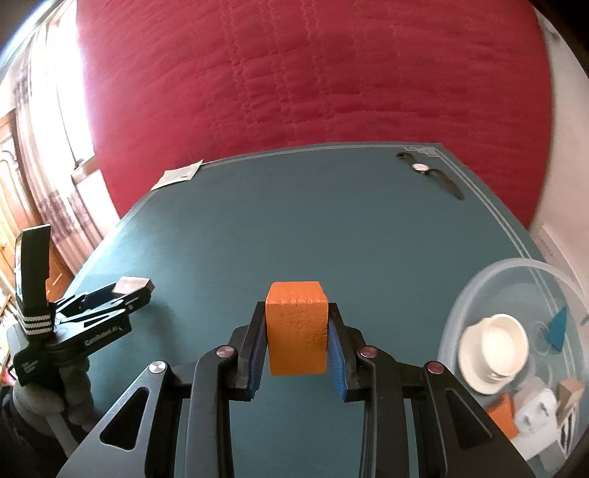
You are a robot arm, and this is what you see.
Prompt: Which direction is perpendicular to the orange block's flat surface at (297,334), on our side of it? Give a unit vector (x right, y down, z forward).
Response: x=0.01, y=0.03, z=-1.00

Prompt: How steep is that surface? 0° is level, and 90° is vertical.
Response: 52°

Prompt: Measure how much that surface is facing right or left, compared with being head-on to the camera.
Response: right by 1°

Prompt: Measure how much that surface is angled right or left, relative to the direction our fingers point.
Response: 0°

